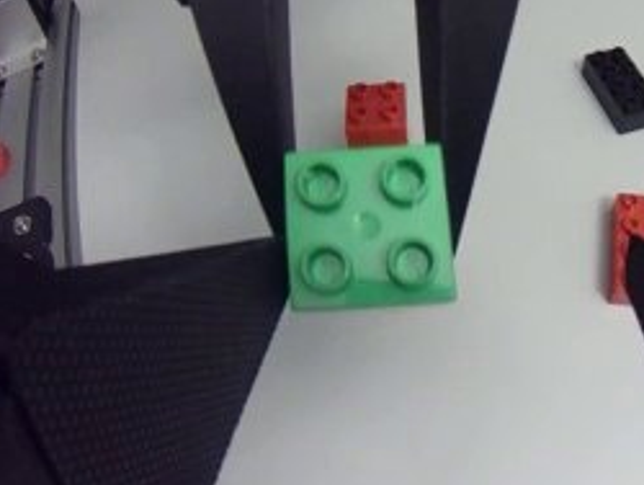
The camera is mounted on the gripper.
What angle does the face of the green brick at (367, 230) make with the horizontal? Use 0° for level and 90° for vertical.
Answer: 29°
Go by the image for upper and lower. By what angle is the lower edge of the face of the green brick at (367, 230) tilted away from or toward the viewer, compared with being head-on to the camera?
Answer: 4° toward the viewer
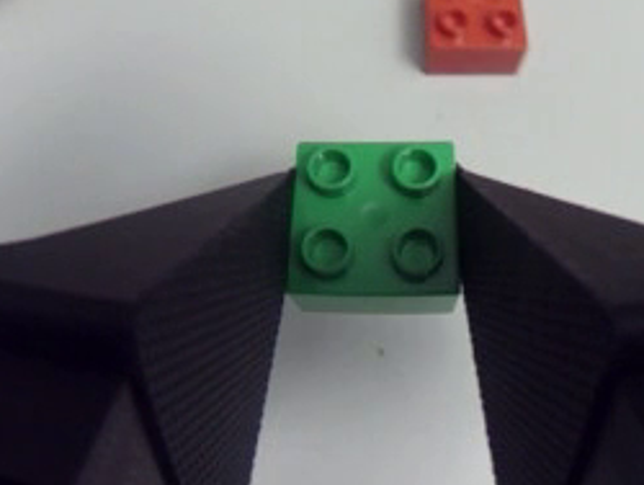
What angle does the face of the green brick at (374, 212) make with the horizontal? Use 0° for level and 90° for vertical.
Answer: 5°
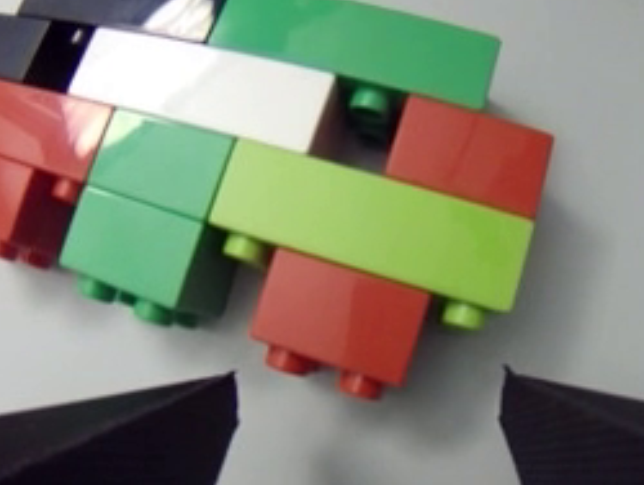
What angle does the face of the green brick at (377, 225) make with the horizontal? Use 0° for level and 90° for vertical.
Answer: 0°
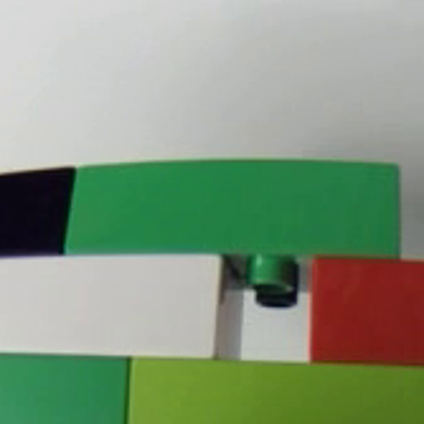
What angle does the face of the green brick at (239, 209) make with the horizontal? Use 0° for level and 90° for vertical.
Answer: 52°
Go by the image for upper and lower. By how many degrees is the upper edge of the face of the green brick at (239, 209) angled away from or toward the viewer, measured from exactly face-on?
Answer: 20° away from the viewer
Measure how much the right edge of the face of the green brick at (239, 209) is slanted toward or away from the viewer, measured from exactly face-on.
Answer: 8° toward the viewer
